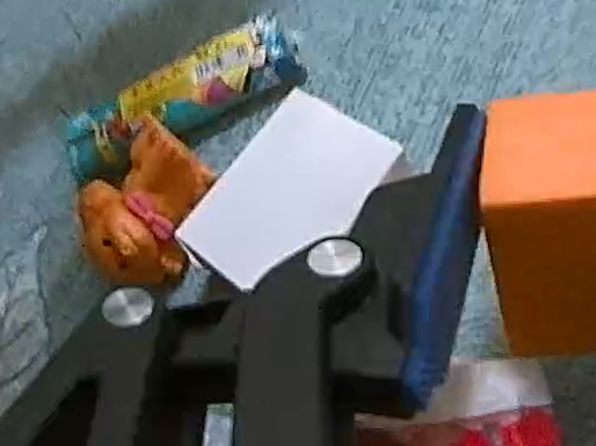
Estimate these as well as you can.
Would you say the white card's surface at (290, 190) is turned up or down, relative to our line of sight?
up
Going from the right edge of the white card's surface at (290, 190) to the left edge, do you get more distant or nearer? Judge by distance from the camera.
more distant
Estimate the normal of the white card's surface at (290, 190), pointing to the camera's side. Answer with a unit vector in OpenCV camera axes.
[-0.35, -0.39, -0.85]
